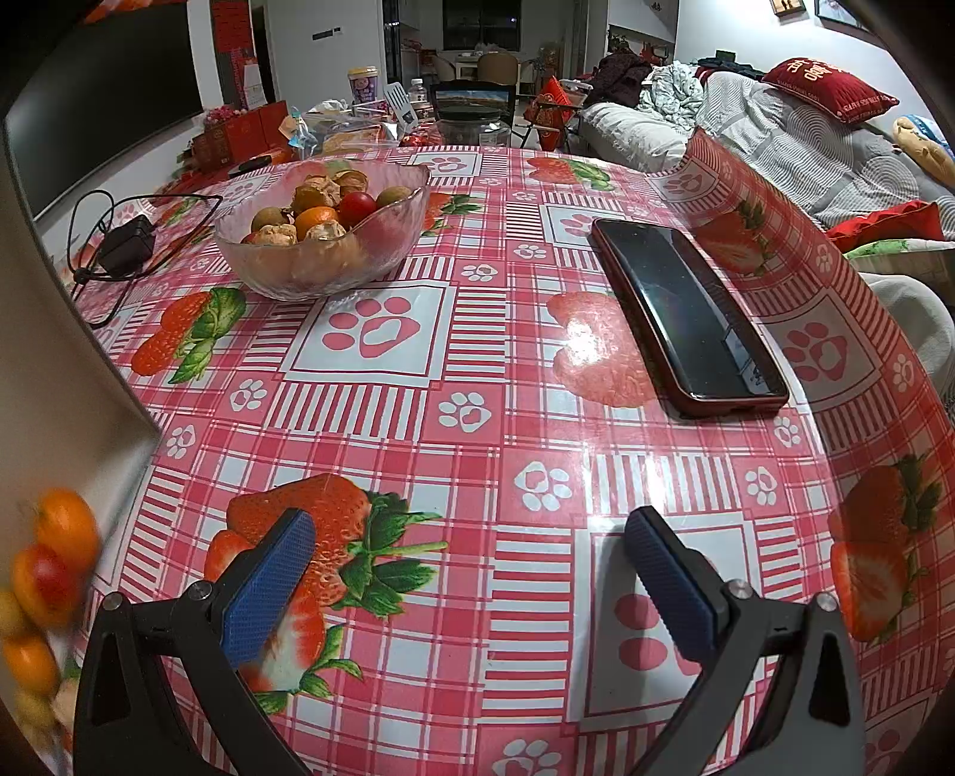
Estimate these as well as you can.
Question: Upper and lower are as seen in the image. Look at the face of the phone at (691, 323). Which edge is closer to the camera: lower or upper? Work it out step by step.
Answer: Normal (right, down, forward): x=0.01, y=-0.61, z=-0.79
Result: lower

